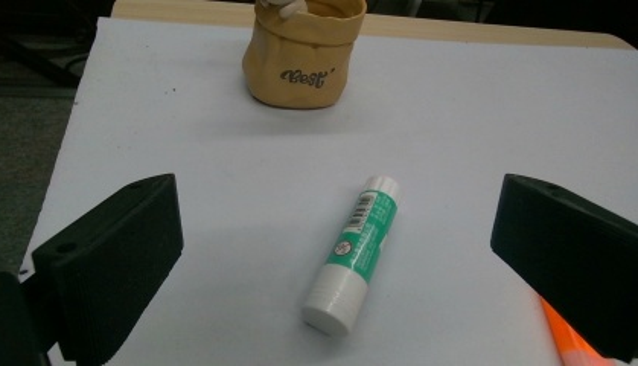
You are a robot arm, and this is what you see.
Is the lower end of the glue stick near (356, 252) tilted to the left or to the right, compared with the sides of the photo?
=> left
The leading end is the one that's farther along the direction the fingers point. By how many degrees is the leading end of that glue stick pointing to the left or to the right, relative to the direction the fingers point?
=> 28 deg right
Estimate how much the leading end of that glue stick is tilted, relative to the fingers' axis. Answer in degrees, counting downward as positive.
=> -31
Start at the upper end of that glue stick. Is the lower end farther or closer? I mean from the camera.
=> closer
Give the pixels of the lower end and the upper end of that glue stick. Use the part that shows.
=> (323, 332) and (388, 177)
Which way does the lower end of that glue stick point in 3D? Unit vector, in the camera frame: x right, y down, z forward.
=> (-0.41, 0.68, -0.60)
